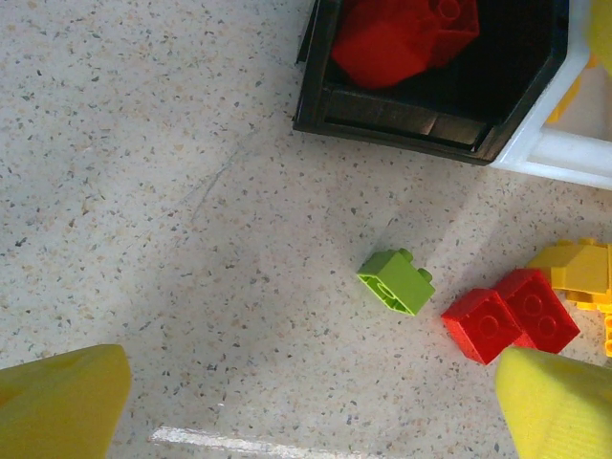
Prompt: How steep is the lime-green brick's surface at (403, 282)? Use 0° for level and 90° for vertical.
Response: 1°

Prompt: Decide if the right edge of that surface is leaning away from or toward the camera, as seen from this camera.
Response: away

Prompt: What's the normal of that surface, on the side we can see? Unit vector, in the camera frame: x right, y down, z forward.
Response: x=0.20, y=-0.11, z=-0.97

